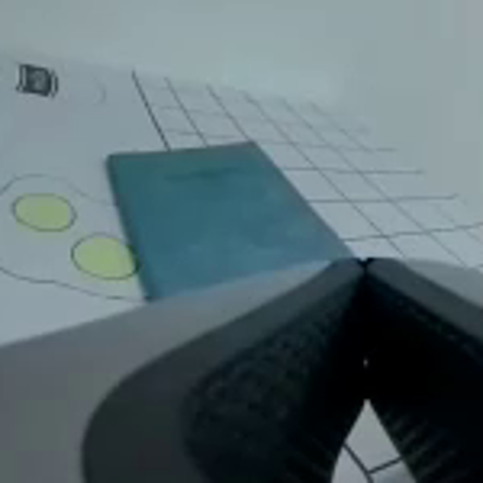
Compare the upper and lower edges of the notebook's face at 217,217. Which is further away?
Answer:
The upper edge
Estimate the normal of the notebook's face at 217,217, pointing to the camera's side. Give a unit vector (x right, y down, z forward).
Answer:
[0.06, -0.77, -0.63]
